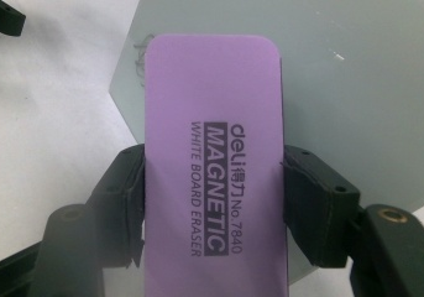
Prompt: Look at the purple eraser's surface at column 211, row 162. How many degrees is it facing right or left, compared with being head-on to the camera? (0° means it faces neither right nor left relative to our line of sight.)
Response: 4° right

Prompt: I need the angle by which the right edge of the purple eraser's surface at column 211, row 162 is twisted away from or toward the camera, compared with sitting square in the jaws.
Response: 2° toward the camera

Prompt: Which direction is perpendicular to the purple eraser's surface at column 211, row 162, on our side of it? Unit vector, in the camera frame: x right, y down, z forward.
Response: x=0.07, y=-0.04, z=-1.00

